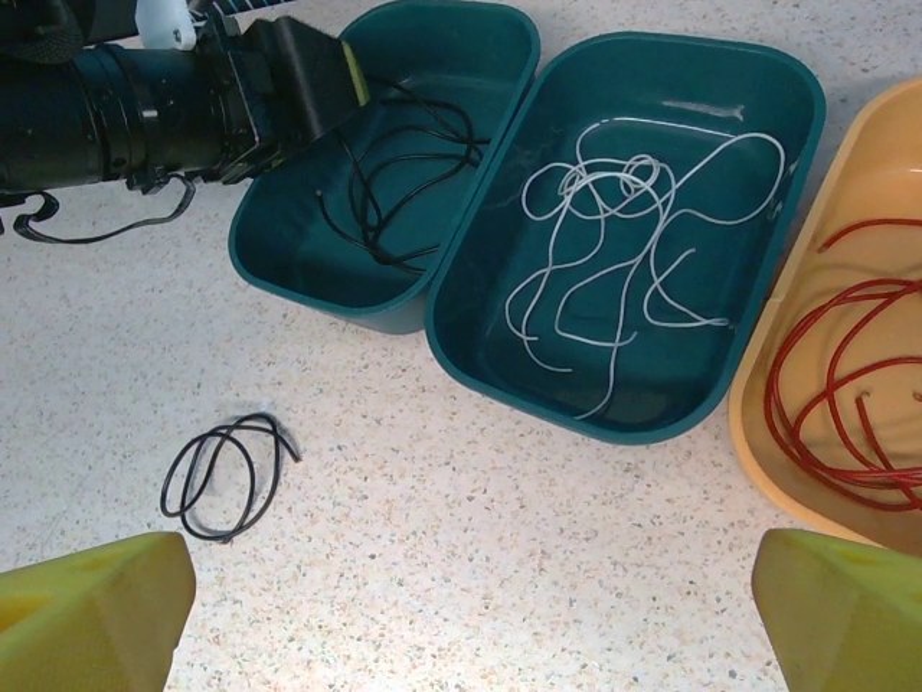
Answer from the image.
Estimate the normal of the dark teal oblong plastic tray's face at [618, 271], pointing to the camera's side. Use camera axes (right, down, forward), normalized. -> x=-0.28, y=-0.34, z=-0.90
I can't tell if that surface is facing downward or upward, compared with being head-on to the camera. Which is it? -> Up
